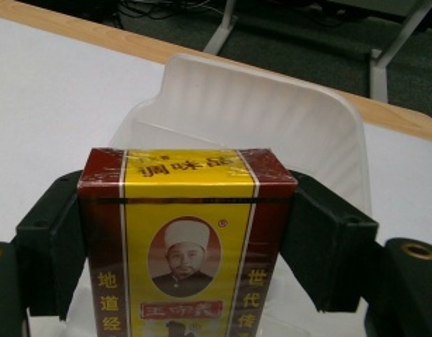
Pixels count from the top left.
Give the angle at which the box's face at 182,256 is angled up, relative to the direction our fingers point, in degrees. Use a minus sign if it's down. -6
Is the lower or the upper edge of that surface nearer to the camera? The upper edge
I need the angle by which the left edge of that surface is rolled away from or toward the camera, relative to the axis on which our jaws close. Toward the camera by 1°
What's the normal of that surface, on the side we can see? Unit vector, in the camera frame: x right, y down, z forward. x=0.19, y=0.40, z=-0.89
